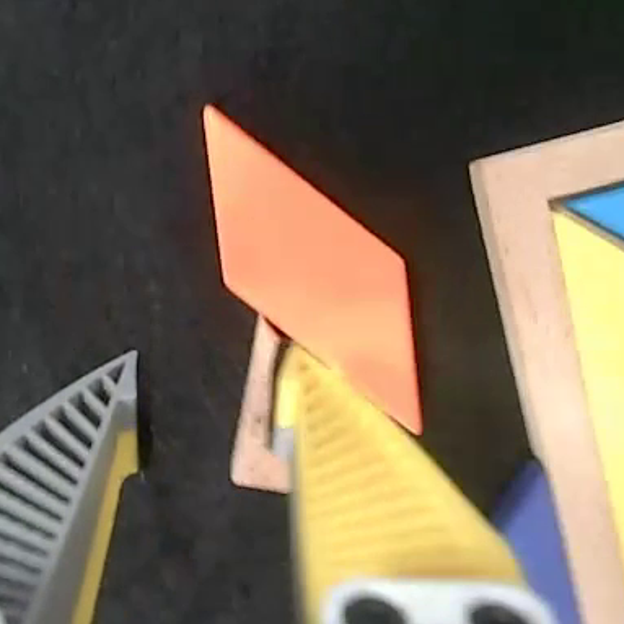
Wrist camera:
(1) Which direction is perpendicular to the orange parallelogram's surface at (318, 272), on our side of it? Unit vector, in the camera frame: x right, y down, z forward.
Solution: x=0.10, y=0.19, z=-0.98
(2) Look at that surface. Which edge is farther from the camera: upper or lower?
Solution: Lower.
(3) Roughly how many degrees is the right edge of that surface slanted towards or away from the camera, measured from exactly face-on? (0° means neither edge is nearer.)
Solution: 6° away.
